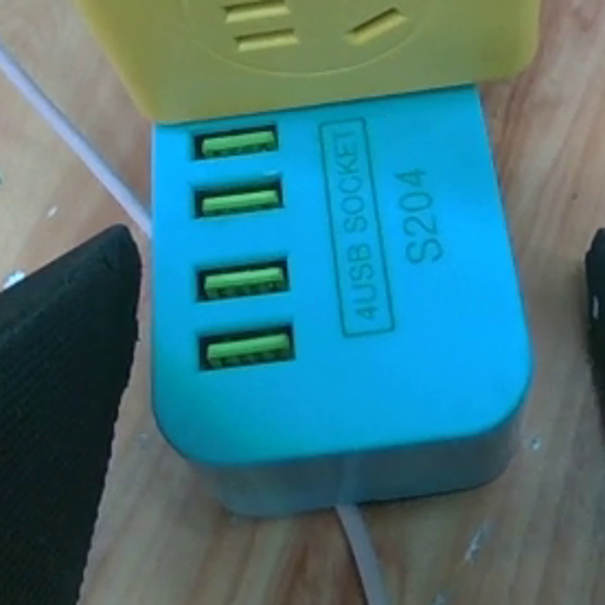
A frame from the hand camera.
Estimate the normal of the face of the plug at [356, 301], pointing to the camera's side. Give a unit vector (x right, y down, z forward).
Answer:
(-0.10, -0.30, -0.95)
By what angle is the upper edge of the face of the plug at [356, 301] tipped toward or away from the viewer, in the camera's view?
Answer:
away by 18°
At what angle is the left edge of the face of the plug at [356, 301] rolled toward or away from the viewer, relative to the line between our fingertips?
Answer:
away by 3°
